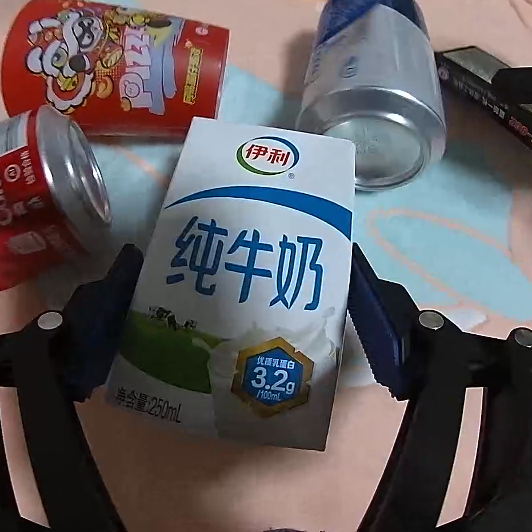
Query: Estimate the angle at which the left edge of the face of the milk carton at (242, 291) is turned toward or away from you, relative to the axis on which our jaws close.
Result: Away from me by 1 deg
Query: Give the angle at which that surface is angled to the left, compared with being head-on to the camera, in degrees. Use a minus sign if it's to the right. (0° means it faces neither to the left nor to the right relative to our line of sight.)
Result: 0
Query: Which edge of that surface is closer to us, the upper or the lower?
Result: The lower edge
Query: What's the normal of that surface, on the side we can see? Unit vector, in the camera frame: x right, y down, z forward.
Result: (0.06, -0.31, -0.95)
